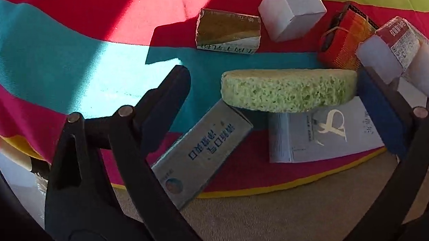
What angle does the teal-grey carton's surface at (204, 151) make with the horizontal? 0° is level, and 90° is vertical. 2°
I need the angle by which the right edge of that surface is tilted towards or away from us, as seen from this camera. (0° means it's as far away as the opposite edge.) Away by 3°
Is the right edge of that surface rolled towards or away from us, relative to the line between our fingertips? Away
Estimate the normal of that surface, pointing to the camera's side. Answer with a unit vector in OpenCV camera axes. (0.11, -0.13, -0.99)
